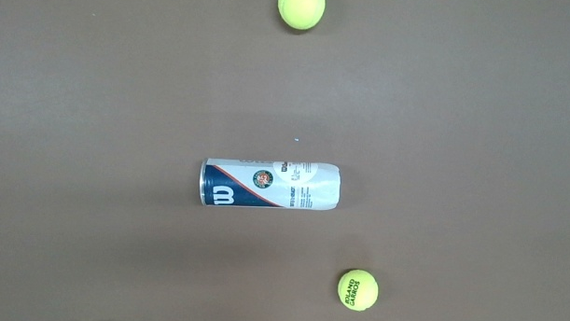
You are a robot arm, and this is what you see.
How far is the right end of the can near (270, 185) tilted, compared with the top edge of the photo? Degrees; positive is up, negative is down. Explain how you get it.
Ends: right (339, 189); left (199, 181)
Result: -3
